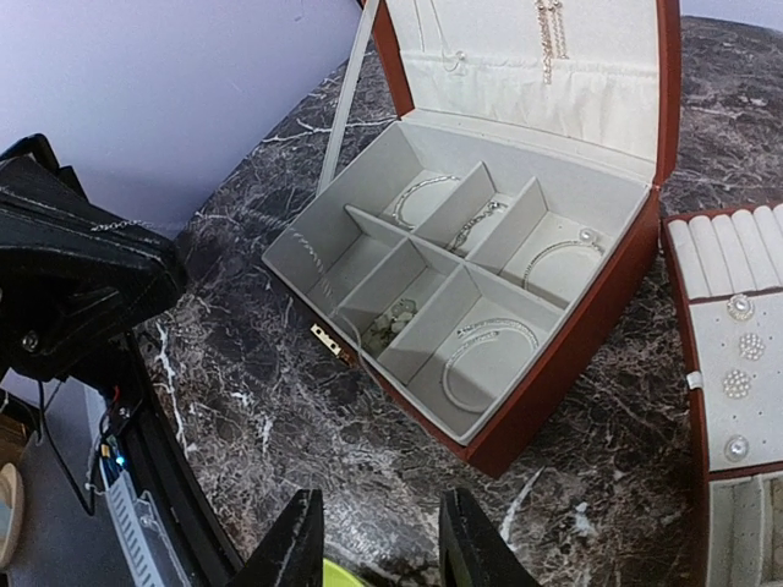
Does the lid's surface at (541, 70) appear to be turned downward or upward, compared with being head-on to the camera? downward
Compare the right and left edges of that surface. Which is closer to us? the right edge
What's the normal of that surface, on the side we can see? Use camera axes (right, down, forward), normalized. (-0.77, 0.54, -0.35)
